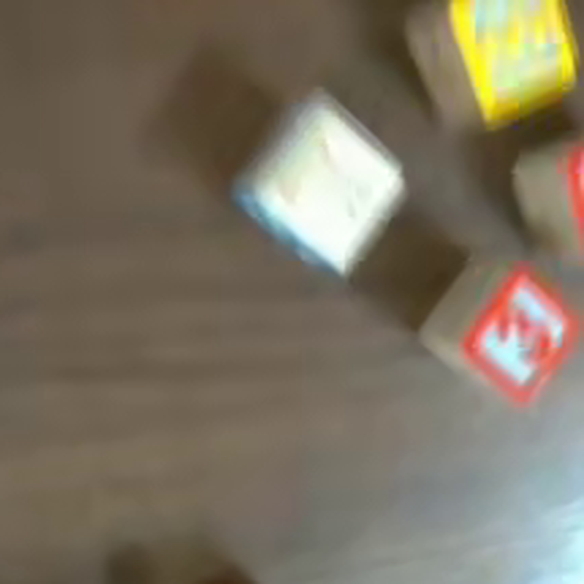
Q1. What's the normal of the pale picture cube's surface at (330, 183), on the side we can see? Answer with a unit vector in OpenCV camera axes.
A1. (0.26, 0.11, -0.96)

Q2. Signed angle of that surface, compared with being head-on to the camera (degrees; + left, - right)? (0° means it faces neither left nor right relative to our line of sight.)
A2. -17

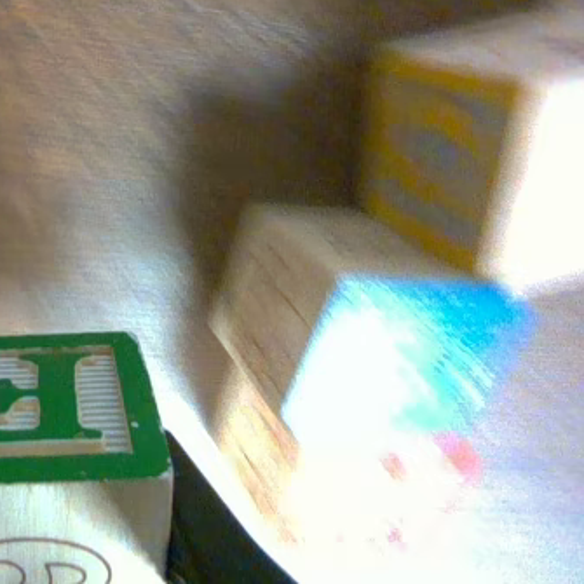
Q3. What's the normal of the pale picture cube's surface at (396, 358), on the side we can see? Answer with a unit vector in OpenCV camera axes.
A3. (0.39, 0.50, -0.77)

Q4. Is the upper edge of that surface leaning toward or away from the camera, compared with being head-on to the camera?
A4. Toward the camera

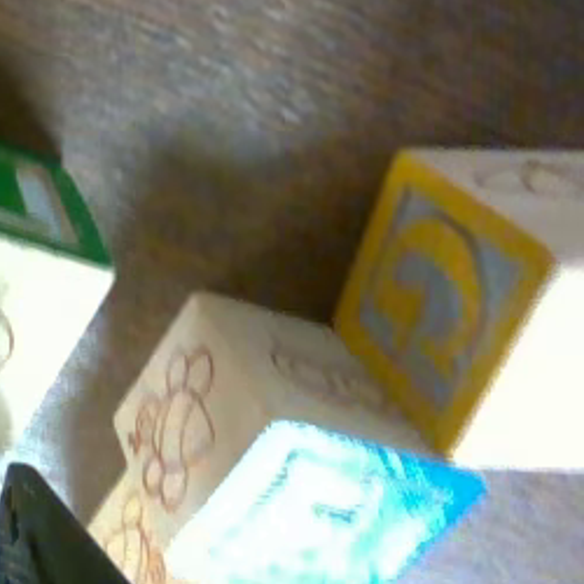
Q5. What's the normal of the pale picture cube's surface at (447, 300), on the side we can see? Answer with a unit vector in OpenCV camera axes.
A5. (-0.87, -0.05, -0.48)

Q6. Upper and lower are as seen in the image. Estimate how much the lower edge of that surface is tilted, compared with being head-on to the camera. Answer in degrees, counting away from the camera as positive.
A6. -5

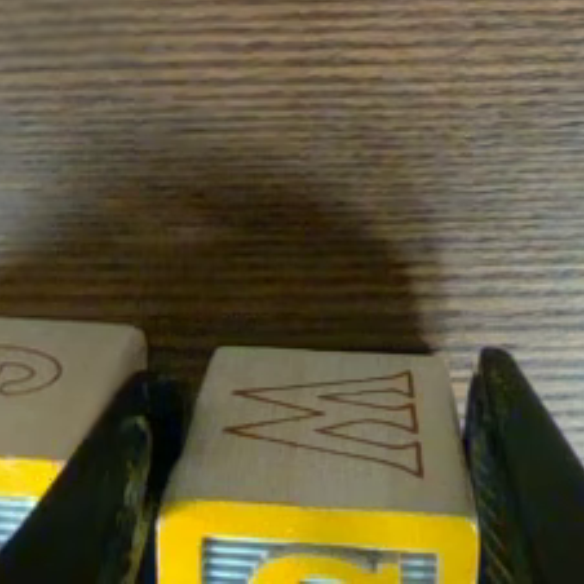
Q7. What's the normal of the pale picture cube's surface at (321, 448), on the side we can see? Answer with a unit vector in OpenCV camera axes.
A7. (0.02, -0.91, -0.41)

